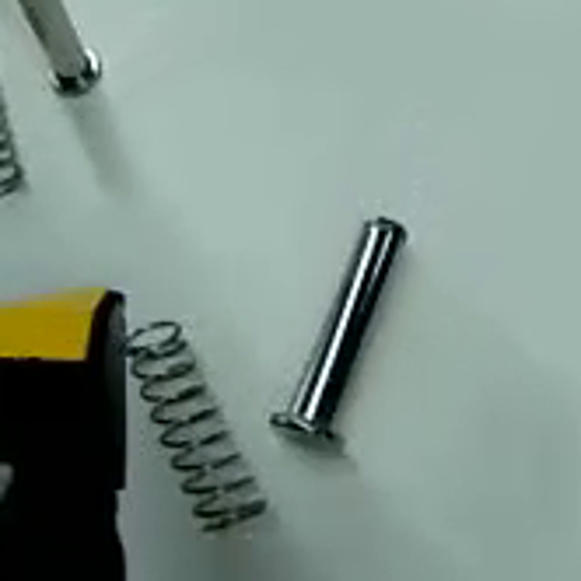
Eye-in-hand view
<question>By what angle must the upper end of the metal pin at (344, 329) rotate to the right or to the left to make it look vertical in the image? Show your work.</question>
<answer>Ends: upper (388, 219); lower (299, 438)
Result: Turn it 22 degrees left</answer>
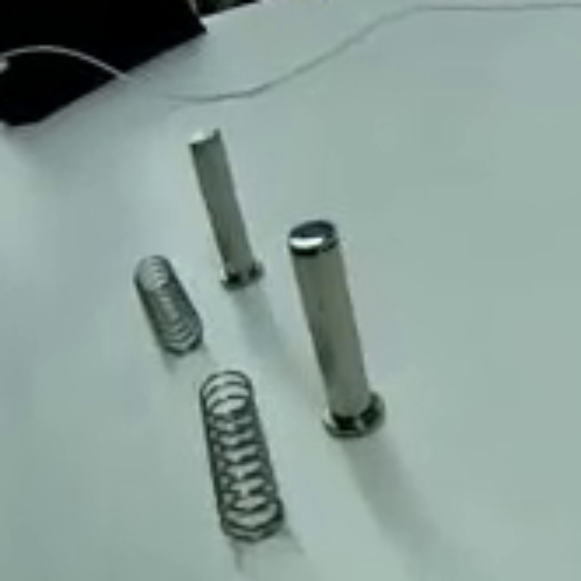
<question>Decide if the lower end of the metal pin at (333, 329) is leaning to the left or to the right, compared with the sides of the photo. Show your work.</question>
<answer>Ends: lower (359, 435); upper (309, 222)
Result: Right</answer>
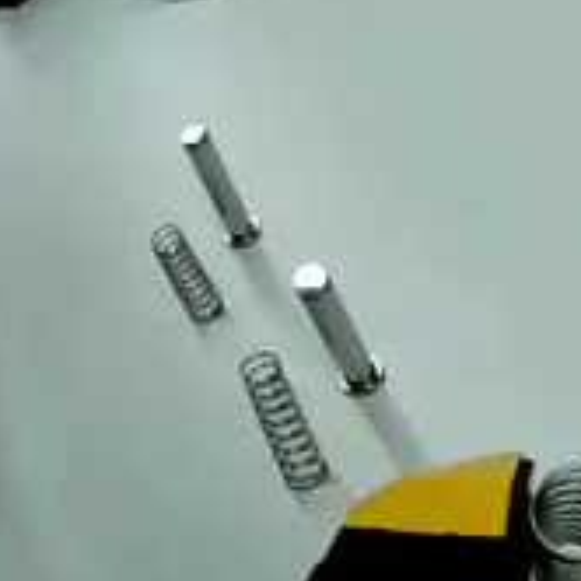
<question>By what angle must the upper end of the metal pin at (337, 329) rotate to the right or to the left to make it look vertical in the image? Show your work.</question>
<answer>Ends: upper (303, 265); lower (372, 391)
Result: Turn it 29 degrees right</answer>
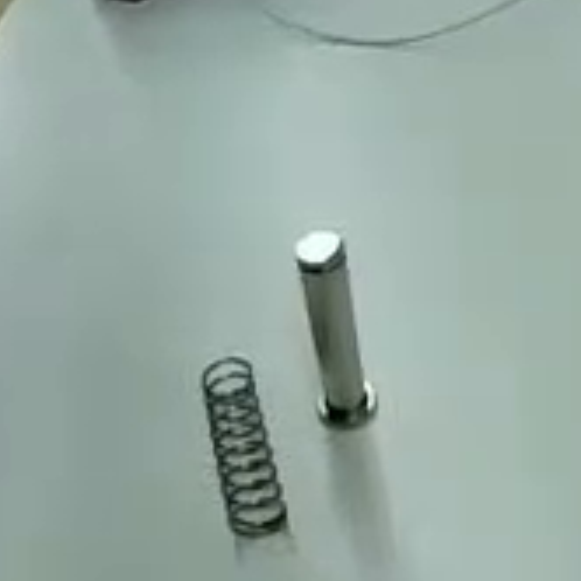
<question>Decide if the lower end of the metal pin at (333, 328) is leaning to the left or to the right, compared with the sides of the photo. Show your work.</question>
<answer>Ends: lower (353, 425); upper (316, 231)
Result: Right</answer>
